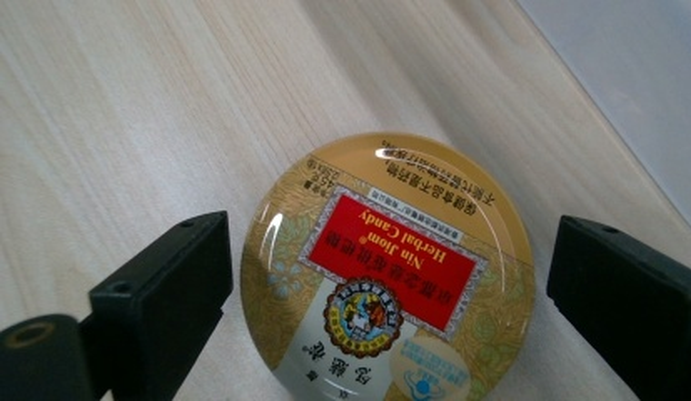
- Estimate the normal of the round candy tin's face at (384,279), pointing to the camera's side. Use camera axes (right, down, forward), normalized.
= [-0.04, -0.15, -0.99]
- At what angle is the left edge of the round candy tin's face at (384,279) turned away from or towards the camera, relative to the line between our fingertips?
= 2° away
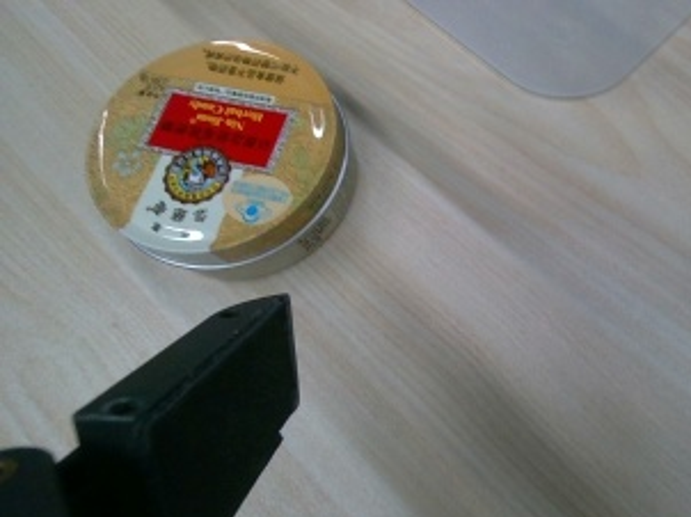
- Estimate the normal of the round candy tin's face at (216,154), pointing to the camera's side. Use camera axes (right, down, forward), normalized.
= [-0.26, -0.34, -0.90]
